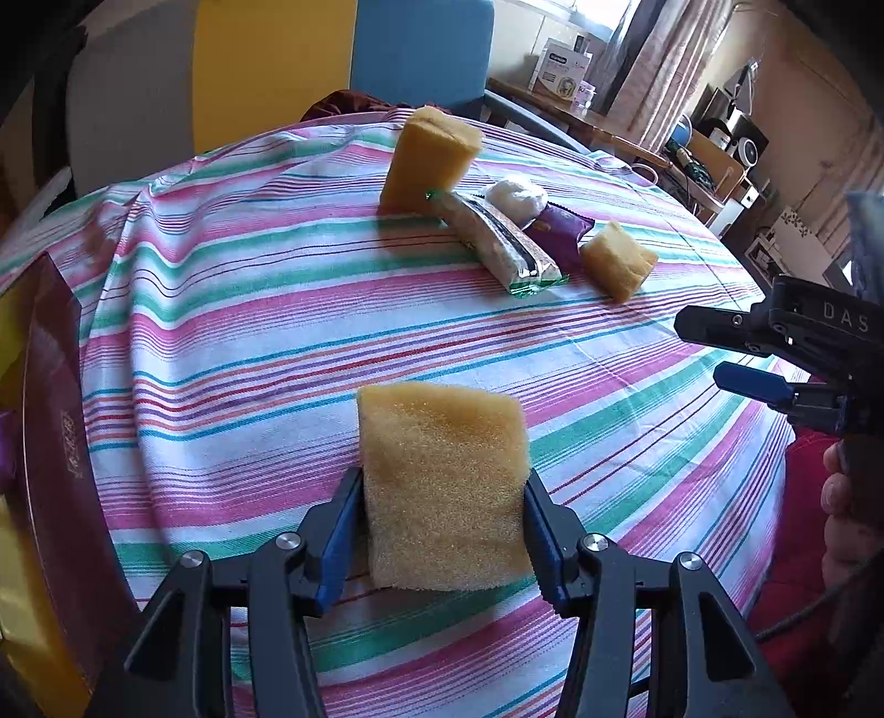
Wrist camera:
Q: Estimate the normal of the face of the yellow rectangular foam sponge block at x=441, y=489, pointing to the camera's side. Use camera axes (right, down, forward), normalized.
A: [0.14, -0.34, -0.93]
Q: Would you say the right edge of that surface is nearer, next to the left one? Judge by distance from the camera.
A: no
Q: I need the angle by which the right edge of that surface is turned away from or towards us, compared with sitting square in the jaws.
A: away by 7°
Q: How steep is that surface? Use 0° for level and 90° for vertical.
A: 17°
